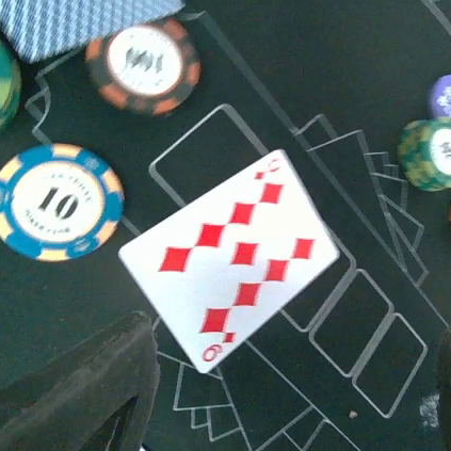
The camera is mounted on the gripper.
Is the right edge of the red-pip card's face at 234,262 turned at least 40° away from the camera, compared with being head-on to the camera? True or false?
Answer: false
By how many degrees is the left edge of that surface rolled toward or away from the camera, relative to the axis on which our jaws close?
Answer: 32° toward
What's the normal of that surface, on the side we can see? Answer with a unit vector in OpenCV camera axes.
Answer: x=0.37, y=-0.04, z=-0.93
